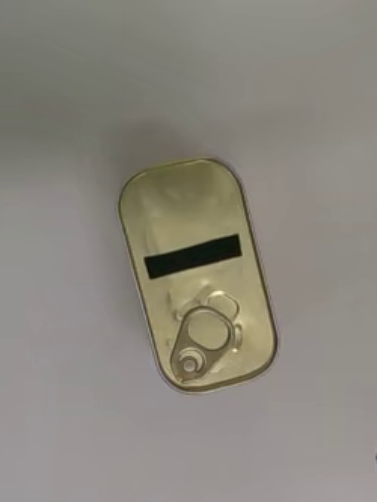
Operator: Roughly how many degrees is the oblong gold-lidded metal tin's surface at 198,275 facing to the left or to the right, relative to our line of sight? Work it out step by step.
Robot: Normal (right, down, forward): x=0.08, y=-0.11, z=-0.99
Result: 6° right.
